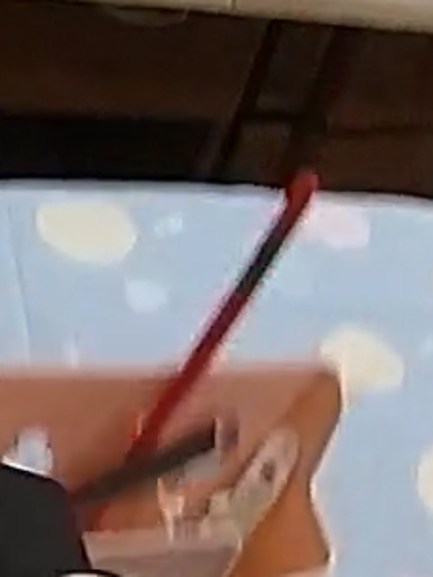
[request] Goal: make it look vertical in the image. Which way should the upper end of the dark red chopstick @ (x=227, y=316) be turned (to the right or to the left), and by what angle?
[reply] turn it left by 33°
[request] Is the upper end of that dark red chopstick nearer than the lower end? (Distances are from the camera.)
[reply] yes
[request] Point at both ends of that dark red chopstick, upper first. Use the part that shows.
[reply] (x=316, y=174) and (x=134, y=455)
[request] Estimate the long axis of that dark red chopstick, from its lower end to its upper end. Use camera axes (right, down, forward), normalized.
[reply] (0.53, -0.84, -0.14)
